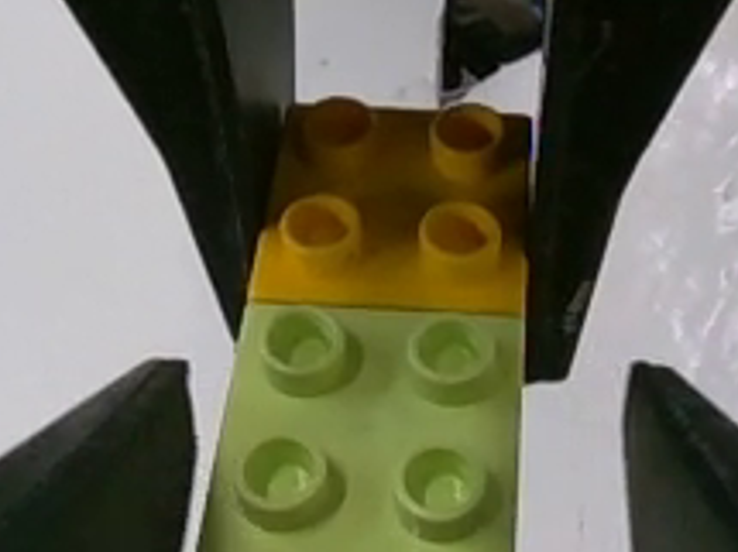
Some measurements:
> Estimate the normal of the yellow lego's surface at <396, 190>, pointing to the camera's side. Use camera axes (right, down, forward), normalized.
[-0.04, -0.60, -0.80]
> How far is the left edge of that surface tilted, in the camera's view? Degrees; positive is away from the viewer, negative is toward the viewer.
2
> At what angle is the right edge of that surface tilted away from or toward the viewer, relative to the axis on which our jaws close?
1 deg away from the viewer.
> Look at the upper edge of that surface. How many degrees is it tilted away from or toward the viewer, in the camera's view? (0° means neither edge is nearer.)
41 deg away from the viewer.
